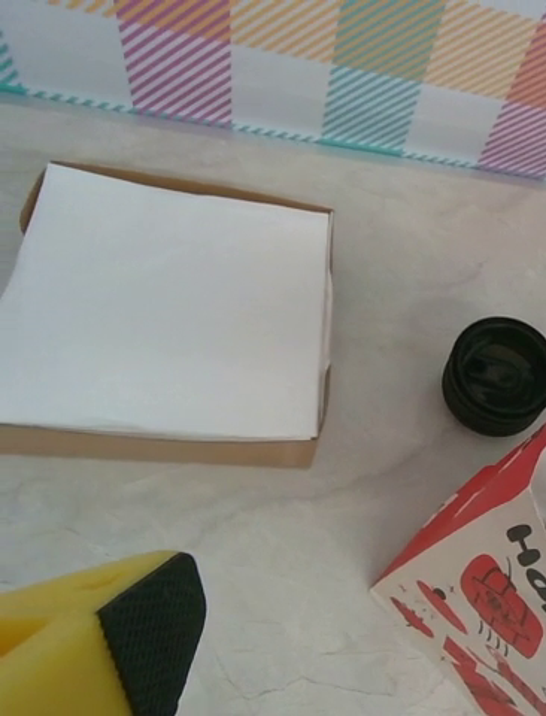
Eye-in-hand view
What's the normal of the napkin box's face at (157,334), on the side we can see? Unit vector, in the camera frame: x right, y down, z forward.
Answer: [0.05, -0.47, -0.88]
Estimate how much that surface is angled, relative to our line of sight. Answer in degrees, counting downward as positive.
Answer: -30
